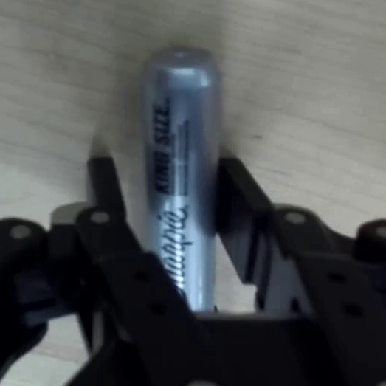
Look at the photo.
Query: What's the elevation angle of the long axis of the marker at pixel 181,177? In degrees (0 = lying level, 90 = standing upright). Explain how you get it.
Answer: Ends: lower 187,310; upper 175,48
Axis, upper to lower (right, down, forward): [0.02, 0.86, 0.50]
Up: [0.20, 0.55, -0.81]
Result: 4 deg
